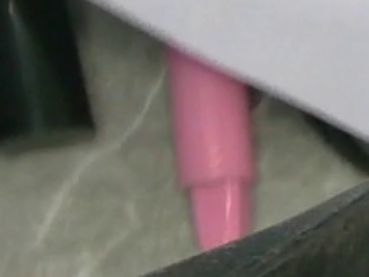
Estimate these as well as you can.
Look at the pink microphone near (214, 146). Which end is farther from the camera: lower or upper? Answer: The upper end.
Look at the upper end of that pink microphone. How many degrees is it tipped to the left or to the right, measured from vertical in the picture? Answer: 8° to the left.
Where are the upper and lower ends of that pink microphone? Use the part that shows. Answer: (200, 47) and (229, 244)
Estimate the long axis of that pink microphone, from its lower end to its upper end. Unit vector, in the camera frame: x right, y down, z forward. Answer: [-0.13, -0.98, 0.15]
